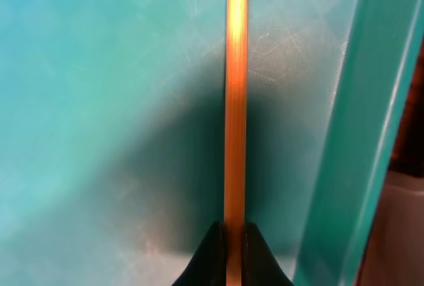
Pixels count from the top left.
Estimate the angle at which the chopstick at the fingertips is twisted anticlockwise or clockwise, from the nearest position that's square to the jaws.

1 degree clockwise.

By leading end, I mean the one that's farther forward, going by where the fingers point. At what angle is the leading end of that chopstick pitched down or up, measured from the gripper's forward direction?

69 degrees up.

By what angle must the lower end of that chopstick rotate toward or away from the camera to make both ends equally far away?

Turn it 5 degrees toward the camera.

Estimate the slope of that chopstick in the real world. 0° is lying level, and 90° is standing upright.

4 degrees.

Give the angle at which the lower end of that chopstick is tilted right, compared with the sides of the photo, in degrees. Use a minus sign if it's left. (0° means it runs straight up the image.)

-1

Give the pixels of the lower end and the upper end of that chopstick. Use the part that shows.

(233, 285) and (238, 0)

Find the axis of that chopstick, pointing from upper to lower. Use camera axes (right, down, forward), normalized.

x=-0.01, y=1.00, z=0.06

